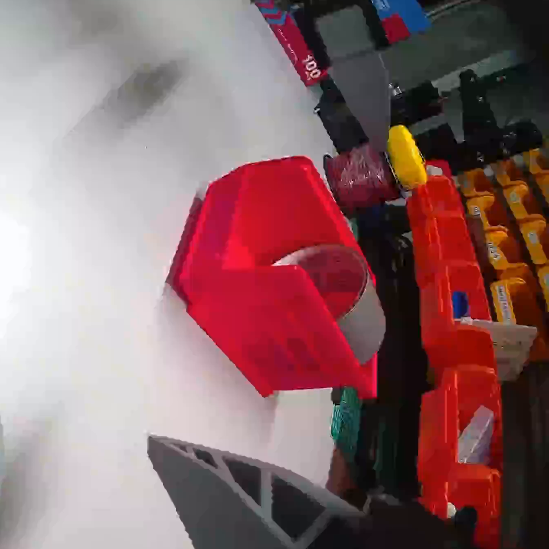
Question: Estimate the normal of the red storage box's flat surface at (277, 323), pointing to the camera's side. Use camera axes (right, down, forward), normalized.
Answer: (-0.16, 0.69, -0.70)

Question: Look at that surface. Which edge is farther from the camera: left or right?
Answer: left

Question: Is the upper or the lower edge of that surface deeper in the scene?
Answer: lower

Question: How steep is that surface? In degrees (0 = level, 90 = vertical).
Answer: 87 degrees

